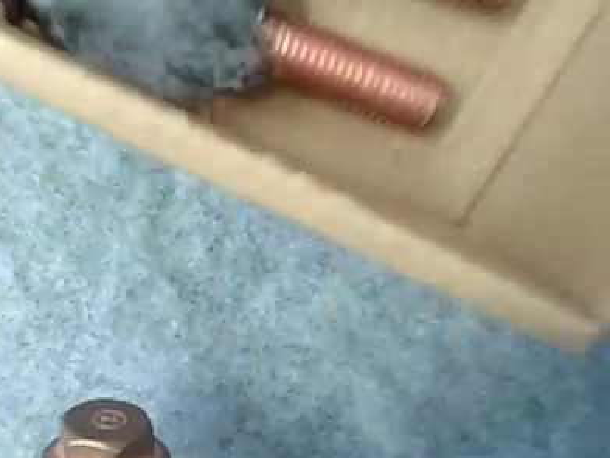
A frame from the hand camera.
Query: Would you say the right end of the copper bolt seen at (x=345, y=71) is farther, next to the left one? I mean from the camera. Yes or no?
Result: yes
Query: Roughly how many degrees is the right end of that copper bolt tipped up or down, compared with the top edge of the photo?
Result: down by 22°
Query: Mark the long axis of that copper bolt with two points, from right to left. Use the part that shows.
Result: (x=438, y=108) and (x=254, y=35)
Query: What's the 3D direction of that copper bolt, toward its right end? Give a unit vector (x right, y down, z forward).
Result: (0.89, 0.36, 0.27)
